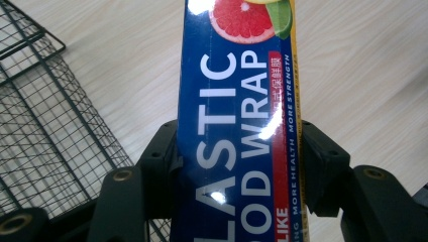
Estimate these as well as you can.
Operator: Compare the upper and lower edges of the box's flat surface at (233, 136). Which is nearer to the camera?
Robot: Lower.
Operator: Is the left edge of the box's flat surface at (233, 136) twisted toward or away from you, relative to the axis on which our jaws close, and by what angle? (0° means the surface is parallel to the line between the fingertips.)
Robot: Away by 7°.
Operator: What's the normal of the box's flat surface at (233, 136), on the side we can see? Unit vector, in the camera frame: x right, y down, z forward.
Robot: x=-0.11, y=-0.25, z=-0.96
